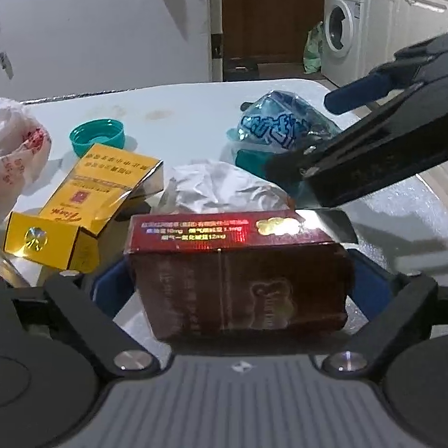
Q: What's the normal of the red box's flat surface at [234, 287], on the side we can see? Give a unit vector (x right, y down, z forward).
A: [-0.01, 0.38, -0.93]
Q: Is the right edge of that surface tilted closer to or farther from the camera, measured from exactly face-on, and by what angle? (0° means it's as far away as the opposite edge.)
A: farther by 1°
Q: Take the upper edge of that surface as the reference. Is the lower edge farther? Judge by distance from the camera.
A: yes
